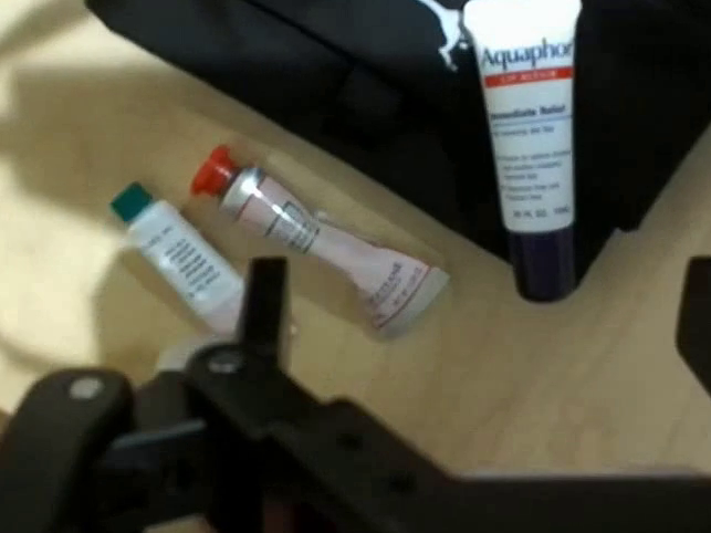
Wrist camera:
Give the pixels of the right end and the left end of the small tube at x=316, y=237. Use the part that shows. x=430, y=309 and x=201, y=165
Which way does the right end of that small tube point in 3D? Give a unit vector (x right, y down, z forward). [0.85, 0.53, 0.06]
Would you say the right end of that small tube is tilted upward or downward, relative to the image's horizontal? Down.
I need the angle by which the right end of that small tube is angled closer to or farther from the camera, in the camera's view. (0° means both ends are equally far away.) 0 degrees.
